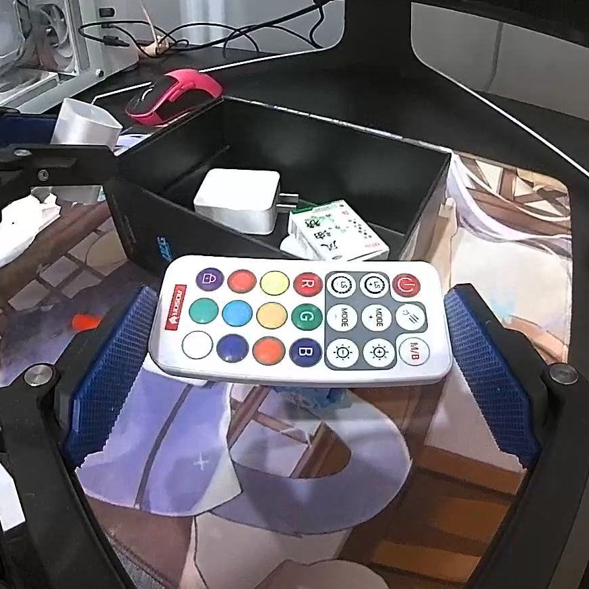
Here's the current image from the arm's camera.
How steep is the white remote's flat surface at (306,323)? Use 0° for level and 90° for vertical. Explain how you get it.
Normal (right, down, forward): x=-0.01, y=-0.50, z=-0.86
Up: x=-0.02, y=-0.64, z=-0.77
Result: 9°

